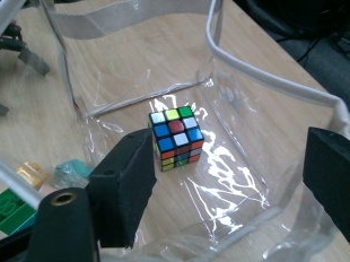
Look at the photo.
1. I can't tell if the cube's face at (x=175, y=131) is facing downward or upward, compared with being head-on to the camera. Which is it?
Up.
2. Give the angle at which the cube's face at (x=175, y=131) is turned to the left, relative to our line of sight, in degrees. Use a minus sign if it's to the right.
-3
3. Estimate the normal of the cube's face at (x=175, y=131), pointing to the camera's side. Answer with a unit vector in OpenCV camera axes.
x=0.04, y=-0.52, z=-0.86
